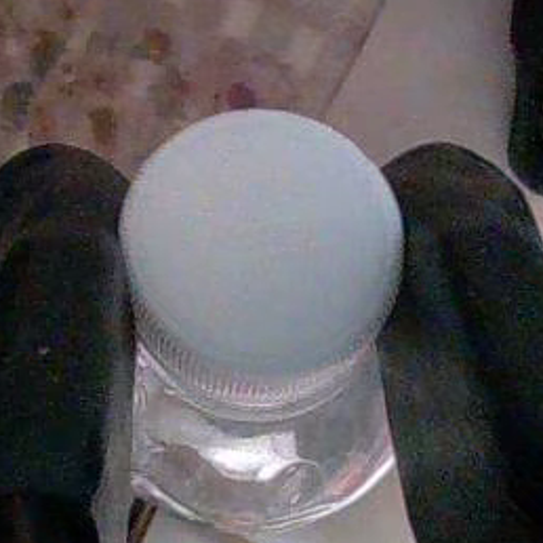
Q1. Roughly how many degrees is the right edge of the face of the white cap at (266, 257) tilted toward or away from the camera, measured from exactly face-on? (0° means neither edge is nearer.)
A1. 3° away from the camera

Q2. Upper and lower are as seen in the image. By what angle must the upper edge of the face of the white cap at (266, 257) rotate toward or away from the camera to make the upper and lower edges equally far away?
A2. turn it 16° toward the camera

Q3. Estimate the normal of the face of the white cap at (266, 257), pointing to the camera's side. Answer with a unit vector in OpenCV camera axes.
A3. x=0.06, y=-0.25, z=-0.97

